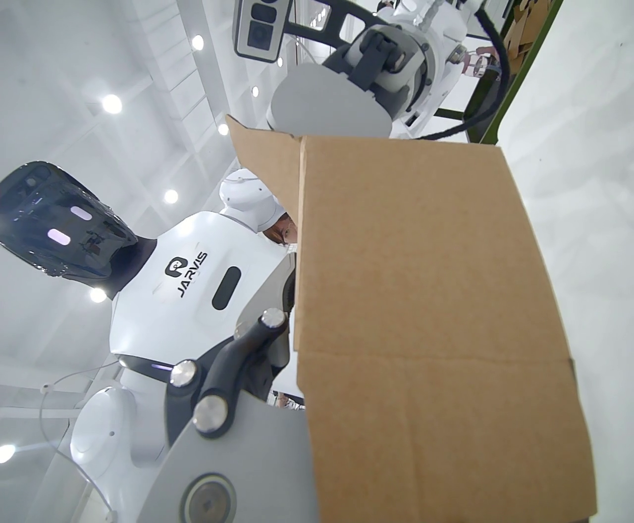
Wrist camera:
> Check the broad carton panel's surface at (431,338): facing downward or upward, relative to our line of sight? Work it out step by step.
Normal (right, down, forward): x=0.03, y=-0.42, z=-0.91
Result: up
